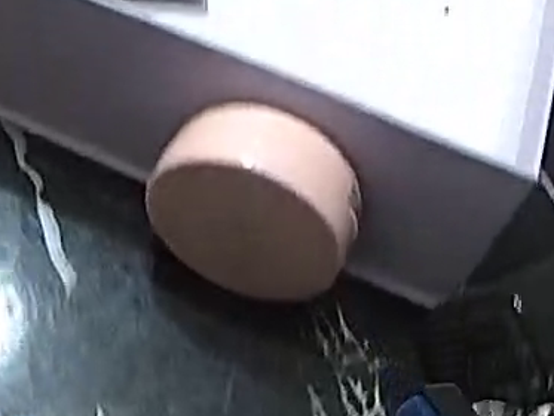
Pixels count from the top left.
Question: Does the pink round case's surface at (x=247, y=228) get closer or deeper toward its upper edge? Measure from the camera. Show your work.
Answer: Normal (right, down, forward): x=-0.33, y=0.72, z=-0.62
Result: Closer.

